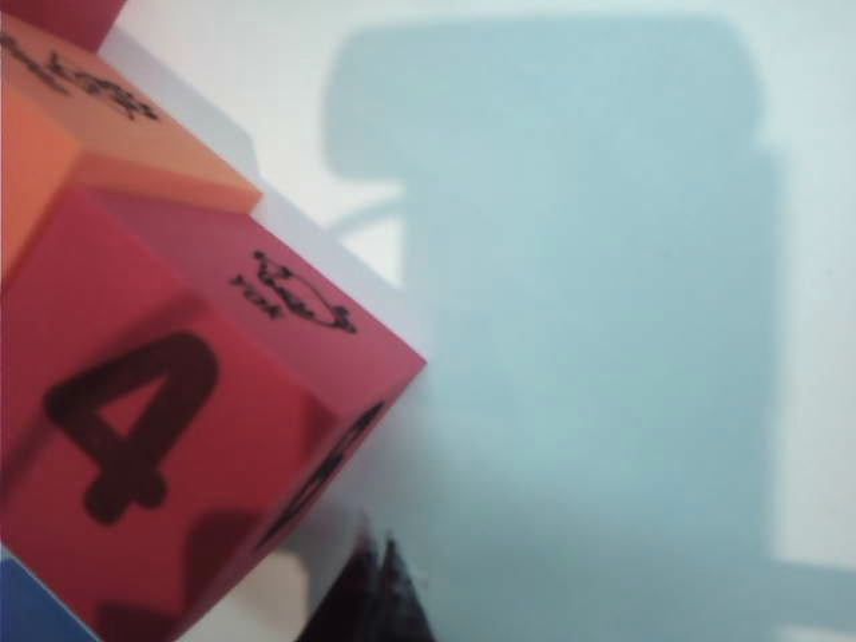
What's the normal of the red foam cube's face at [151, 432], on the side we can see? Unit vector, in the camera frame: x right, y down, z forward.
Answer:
(-0.20, 0.07, -0.98)
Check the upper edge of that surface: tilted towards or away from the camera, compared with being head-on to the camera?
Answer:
towards
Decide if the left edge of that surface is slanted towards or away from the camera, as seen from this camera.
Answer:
away
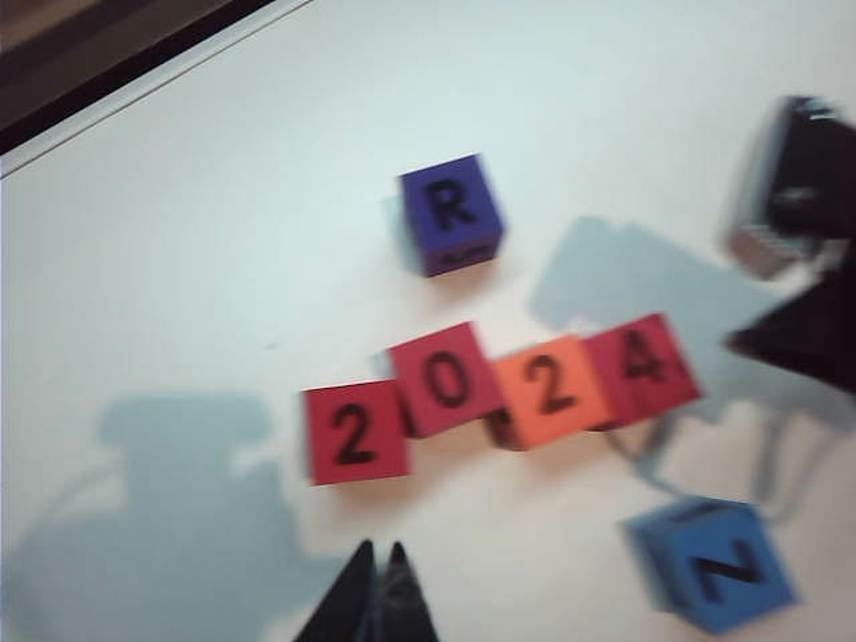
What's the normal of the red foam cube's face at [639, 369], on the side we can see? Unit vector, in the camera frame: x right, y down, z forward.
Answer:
(0.00, -0.26, -0.97)
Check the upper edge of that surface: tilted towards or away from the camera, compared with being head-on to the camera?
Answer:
away
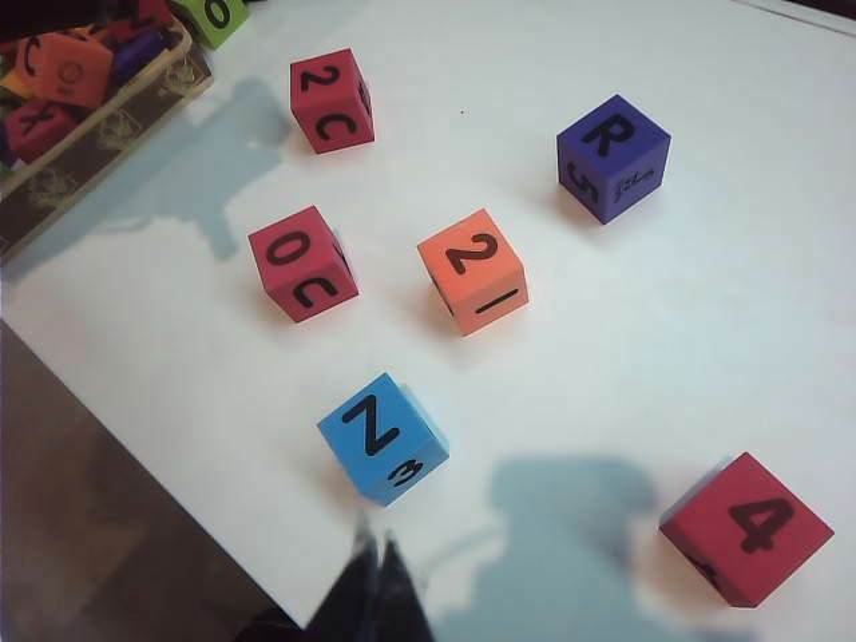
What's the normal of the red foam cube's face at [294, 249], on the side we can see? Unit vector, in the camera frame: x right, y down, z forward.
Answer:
(-0.21, -0.41, -0.89)
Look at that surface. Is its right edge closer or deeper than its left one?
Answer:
closer
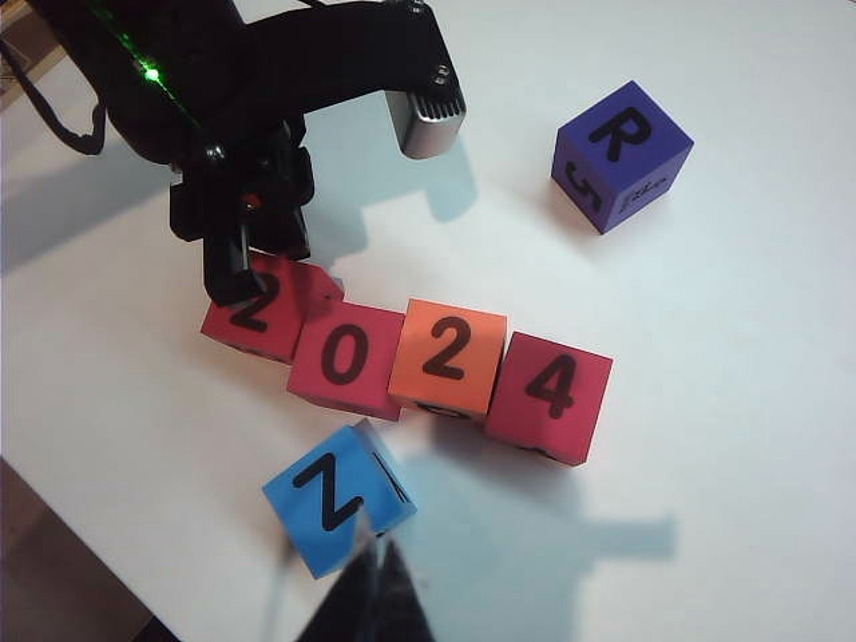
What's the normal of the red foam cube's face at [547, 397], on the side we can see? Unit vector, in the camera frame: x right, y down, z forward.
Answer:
(-0.10, -0.28, -0.96)
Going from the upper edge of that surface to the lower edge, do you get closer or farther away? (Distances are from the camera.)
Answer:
closer
